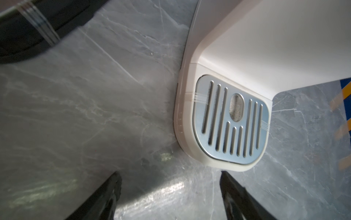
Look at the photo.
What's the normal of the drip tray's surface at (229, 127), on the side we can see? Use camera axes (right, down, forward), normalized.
[0.42, -0.05, -0.91]

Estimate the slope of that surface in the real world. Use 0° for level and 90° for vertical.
2°.

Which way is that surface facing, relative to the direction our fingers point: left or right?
Right.

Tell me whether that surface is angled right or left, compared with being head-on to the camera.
Right.

